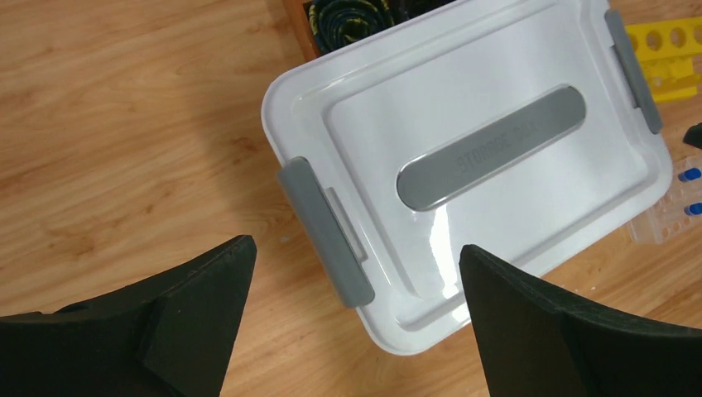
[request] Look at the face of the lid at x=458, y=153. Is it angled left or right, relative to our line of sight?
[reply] right
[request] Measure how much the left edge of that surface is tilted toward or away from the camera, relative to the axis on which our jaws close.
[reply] 12 degrees toward the camera
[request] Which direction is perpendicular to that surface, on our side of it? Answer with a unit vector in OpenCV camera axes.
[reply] (0.18, -0.01, -0.98)
